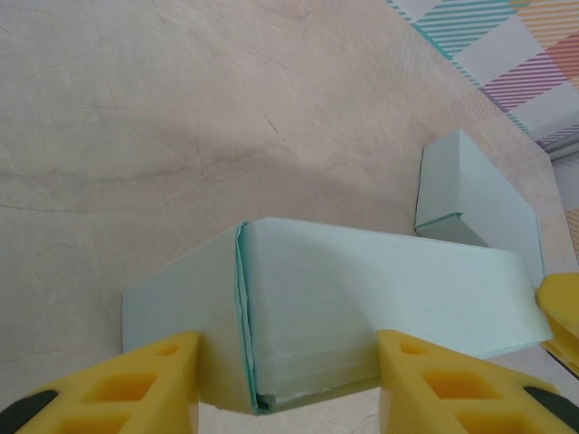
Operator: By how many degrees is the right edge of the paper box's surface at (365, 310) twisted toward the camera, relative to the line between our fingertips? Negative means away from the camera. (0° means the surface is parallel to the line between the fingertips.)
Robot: -36
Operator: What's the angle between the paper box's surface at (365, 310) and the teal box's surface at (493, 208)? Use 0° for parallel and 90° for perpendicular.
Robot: 4 deg.
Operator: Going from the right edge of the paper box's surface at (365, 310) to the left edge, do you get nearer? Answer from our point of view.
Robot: Yep.
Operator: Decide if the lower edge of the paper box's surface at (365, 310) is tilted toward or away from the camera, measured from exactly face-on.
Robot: Toward.
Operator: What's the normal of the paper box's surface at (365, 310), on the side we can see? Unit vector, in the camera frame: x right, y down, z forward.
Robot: x=0.59, y=-0.35, z=-0.73
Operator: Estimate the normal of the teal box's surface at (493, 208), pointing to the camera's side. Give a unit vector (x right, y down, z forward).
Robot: x=0.59, y=-0.29, z=-0.75
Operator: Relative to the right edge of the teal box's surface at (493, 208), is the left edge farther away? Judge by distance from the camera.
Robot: Nope.
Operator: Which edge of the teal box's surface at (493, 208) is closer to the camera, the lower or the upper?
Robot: Lower.
